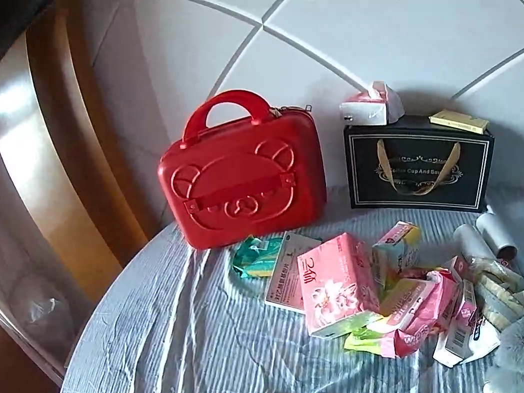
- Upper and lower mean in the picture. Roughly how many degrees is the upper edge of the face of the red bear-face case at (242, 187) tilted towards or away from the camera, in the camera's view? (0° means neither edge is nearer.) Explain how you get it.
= Normal (right, down, forward): x=-0.09, y=0.43, z=-0.90
Result: Towards the camera by 24 degrees
